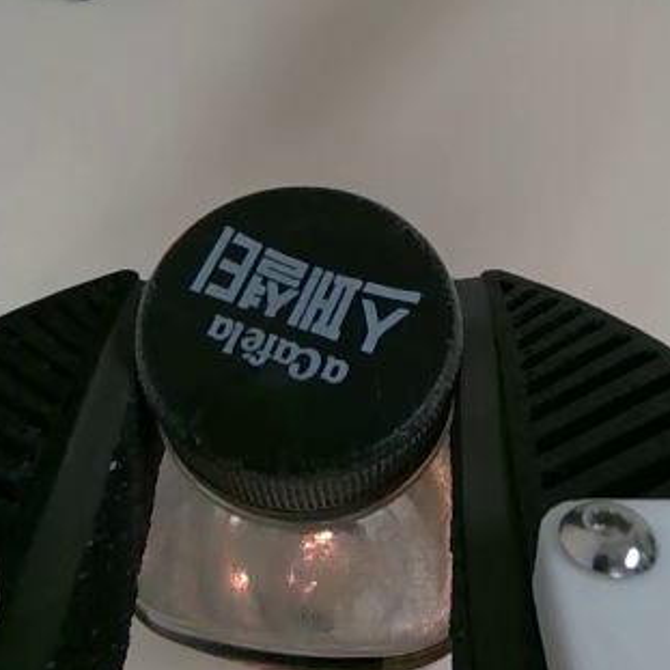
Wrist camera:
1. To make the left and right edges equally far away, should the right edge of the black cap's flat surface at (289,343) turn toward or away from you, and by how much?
Turn it away from me by 5°.
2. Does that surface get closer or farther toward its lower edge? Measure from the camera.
Closer.
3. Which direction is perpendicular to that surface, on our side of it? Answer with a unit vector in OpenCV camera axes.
x=-0.03, y=-0.45, z=-0.89
